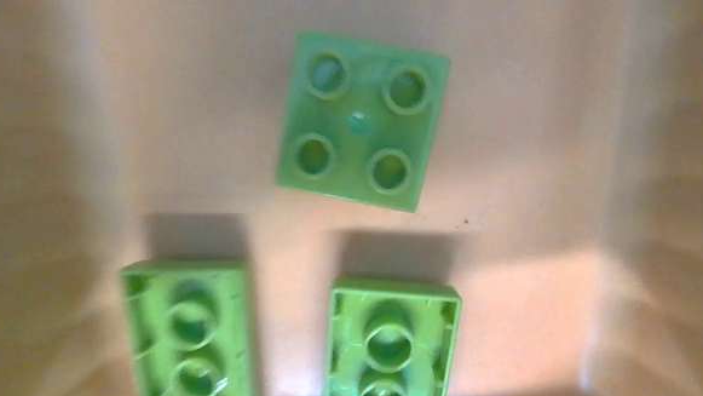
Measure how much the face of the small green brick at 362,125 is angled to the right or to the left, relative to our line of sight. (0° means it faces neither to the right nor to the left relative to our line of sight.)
To the left by 1°.
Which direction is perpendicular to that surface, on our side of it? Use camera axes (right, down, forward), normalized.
[-0.05, 0.11, -0.99]
